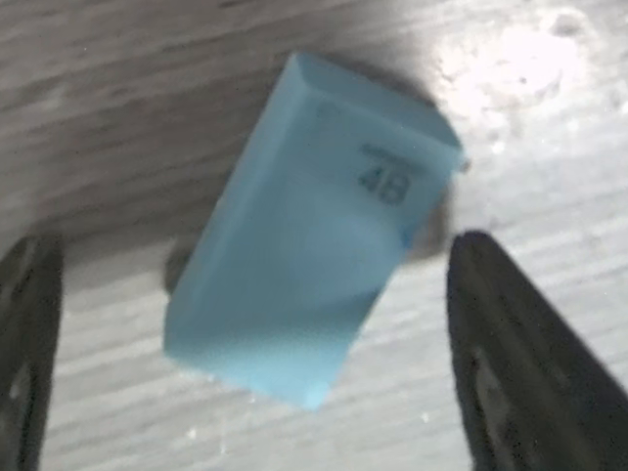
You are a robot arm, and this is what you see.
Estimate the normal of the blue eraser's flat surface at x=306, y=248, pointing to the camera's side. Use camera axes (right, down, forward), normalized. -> [0.10, 0.60, -0.80]
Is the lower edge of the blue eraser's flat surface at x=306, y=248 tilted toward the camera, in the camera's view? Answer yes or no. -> No
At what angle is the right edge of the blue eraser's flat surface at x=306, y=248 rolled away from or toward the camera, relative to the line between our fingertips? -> 0 degrees
